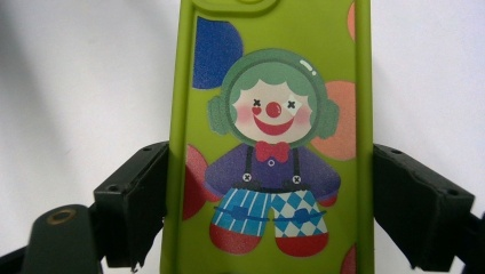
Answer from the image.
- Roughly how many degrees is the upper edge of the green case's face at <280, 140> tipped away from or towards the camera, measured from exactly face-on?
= away from the camera by 3 deg
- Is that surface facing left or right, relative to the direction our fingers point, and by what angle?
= left by 2 deg
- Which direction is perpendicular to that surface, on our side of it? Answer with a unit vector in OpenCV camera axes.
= (-0.03, -0.07, -1.00)
